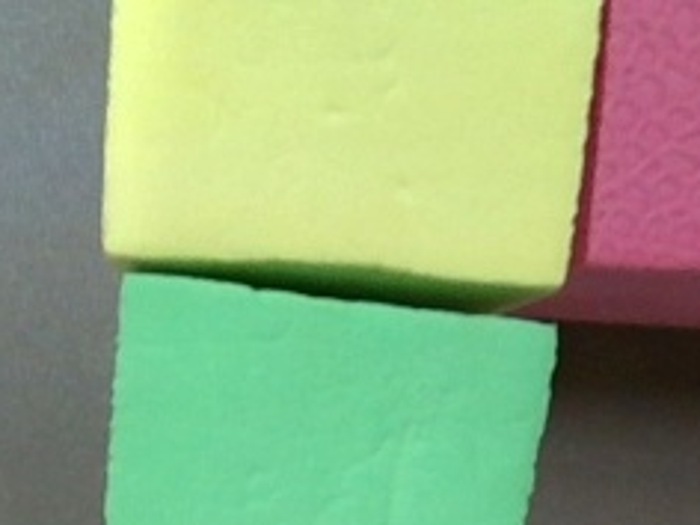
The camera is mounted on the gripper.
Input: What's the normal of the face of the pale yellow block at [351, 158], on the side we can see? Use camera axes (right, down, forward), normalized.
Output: (0.11, -0.12, -0.99)
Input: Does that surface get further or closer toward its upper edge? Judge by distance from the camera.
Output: Further.
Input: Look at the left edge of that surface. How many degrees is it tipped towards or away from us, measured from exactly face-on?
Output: Towards by 7°.
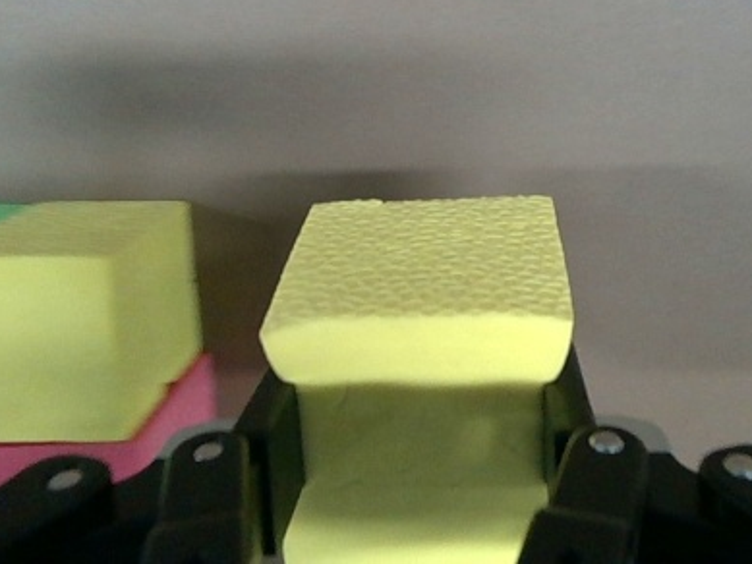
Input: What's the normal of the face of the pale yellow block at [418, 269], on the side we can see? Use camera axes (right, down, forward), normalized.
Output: (-0.05, -0.88, -0.47)
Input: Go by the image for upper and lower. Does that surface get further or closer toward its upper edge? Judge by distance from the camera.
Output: Further.
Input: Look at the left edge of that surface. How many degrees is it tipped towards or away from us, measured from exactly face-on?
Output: Away by 3°.
